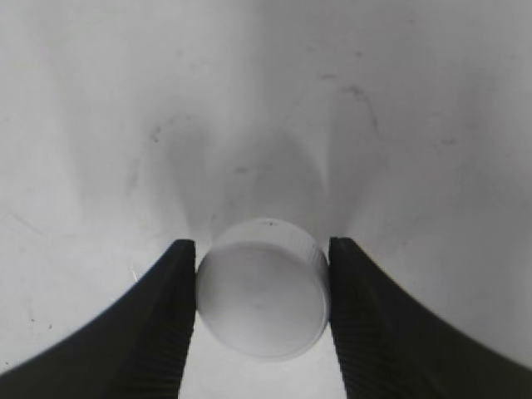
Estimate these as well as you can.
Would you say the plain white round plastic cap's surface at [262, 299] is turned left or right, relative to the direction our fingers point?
Left.

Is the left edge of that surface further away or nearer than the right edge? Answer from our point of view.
Further away.

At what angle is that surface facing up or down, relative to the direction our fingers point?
Up by 11 degrees.

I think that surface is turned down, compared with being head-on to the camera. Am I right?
Yes.

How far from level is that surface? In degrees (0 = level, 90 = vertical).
5 degrees.

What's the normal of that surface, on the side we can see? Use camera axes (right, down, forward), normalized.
[-0.18, 0.26, -0.95]

